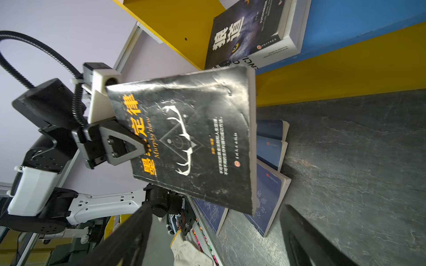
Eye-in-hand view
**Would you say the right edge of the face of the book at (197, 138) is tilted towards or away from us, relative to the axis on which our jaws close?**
Towards.

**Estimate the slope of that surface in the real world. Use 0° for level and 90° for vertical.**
46°.

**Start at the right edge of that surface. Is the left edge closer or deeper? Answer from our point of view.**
Deeper.

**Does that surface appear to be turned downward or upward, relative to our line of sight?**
Down.

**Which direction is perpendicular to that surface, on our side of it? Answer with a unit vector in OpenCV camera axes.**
[-0.47, 0.32, -0.82]

